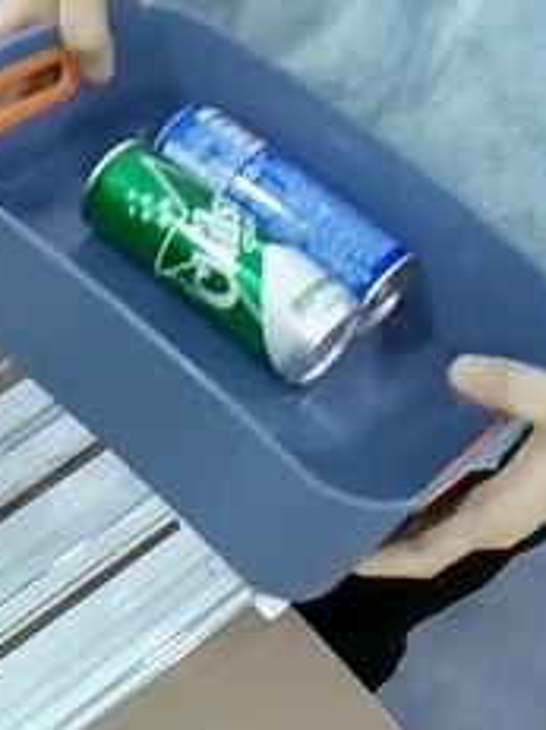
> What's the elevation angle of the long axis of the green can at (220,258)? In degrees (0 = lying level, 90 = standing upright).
1°.
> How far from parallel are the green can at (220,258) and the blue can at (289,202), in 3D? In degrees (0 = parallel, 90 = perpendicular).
1°.
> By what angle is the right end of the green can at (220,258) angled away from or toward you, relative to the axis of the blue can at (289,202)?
0°.
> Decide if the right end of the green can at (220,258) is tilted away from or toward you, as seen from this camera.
Toward.
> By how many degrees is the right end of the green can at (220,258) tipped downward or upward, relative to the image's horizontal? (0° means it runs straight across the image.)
37° down.
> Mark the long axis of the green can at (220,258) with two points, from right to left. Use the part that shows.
(341,355) and (95,168)
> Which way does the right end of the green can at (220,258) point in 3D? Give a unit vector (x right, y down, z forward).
(0.75, 0.61, -0.24)
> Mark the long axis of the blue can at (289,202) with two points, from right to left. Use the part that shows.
(406,290) and (167,121)
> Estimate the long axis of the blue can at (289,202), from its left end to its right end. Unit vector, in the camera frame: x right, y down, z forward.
(0.76, 0.60, -0.24)
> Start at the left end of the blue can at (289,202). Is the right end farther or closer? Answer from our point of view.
Closer.
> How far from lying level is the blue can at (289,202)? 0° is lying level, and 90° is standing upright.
0°.
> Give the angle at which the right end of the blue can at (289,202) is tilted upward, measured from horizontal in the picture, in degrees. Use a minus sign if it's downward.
-35
